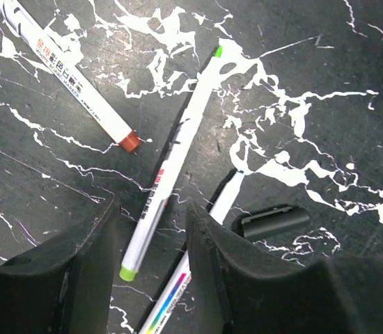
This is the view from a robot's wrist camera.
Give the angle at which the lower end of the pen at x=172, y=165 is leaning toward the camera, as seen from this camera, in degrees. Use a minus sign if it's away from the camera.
-6
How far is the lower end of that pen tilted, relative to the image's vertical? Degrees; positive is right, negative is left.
-22
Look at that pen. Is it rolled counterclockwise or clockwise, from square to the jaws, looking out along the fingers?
clockwise
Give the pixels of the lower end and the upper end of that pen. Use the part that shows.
x=124, y=280 and x=221, y=46
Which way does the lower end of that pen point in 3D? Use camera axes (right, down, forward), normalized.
[-0.38, 0.92, 0.07]
